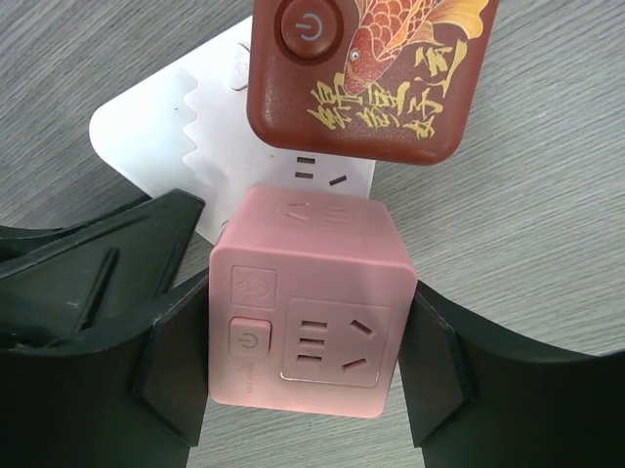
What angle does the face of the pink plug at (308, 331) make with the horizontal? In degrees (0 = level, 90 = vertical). 12 degrees
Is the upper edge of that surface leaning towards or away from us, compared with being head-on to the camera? towards
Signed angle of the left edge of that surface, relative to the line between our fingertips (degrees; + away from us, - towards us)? 0
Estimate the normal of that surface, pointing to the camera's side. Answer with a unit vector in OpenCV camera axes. (0.00, 0.30, -0.95)
